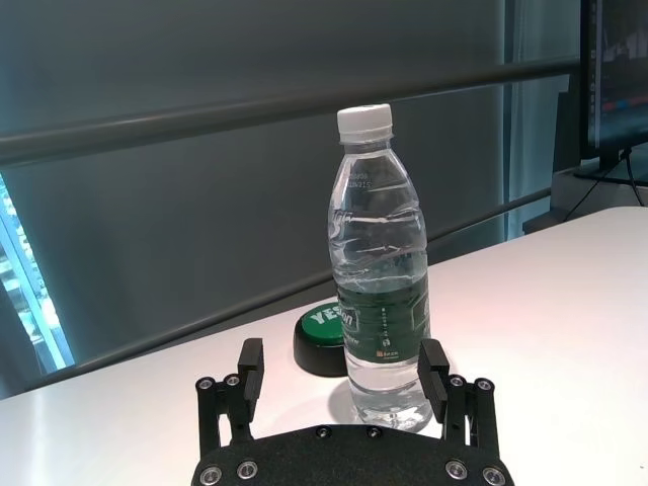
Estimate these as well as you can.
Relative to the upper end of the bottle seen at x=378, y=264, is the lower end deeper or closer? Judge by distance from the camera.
deeper
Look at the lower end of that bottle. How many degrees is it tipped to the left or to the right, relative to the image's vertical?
right by 3 degrees
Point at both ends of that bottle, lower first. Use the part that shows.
x=388, y=431 and x=369, y=105
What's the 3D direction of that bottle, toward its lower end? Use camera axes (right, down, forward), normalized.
x=0.09, y=0.97, z=0.24
